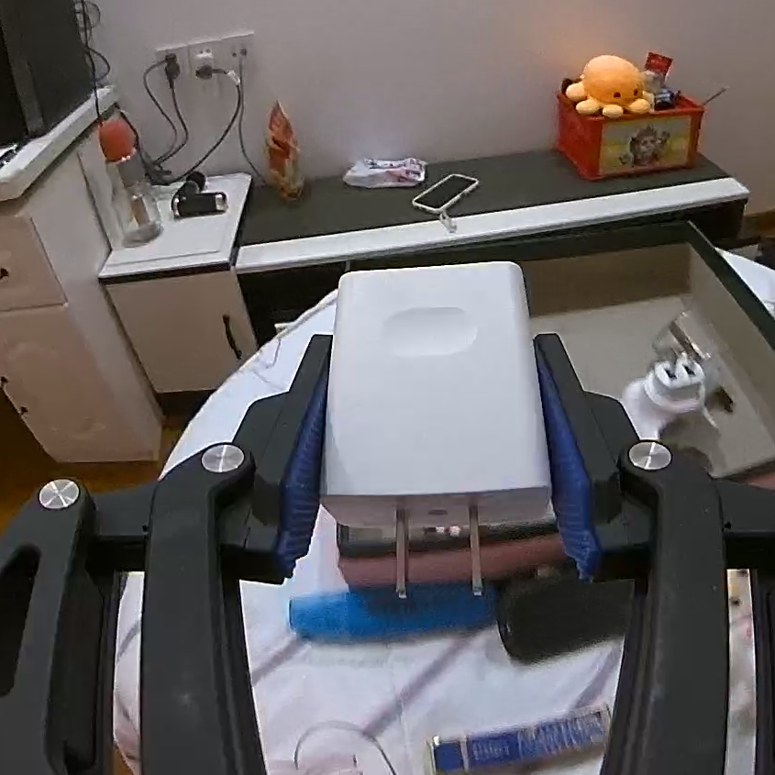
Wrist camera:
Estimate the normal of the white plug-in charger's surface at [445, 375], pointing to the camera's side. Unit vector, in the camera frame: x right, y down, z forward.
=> x=-0.13, y=-0.49, z=-0.86
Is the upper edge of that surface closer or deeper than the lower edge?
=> deeper
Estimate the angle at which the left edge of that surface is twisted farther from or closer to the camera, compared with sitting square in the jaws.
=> 5 deg farther from the camera
